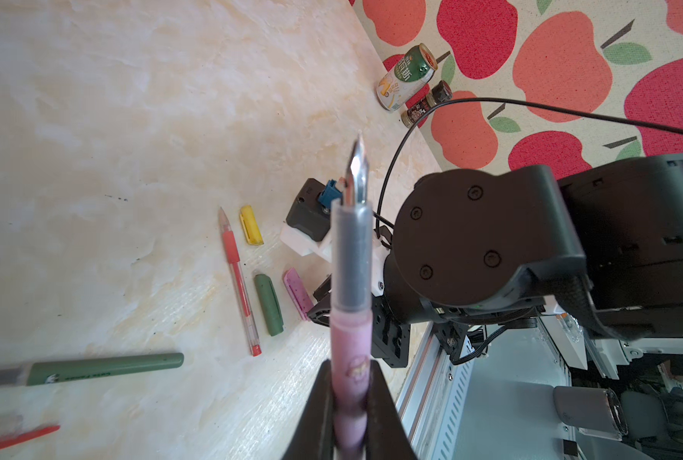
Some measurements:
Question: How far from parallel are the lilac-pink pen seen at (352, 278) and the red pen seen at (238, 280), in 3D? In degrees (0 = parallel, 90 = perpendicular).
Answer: 29°

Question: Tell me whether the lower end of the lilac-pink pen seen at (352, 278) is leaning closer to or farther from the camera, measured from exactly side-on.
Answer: farther from the camera

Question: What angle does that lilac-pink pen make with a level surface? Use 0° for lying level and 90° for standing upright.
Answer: 31°

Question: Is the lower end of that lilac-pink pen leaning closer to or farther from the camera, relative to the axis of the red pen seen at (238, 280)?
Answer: farther from the camera

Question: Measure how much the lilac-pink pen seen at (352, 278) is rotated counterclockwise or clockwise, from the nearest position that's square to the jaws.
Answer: 1° clockwise

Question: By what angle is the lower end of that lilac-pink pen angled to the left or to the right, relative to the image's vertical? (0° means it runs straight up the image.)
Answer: 1° to the left

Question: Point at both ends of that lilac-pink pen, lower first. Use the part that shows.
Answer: (348, 458) and (355, 134)

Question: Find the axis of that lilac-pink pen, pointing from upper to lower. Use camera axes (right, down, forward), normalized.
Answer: x=-0.01, y=0.95, z=0.30

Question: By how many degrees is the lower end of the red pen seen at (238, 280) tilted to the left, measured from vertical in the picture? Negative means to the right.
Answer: -14

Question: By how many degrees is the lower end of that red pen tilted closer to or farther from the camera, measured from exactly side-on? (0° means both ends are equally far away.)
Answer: 2° closer to the camera

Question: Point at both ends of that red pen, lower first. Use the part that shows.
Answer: (257, 355) and (220, 207)

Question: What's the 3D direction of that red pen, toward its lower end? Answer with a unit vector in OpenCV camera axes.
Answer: x=0.30, y=0.95, z=-0.09

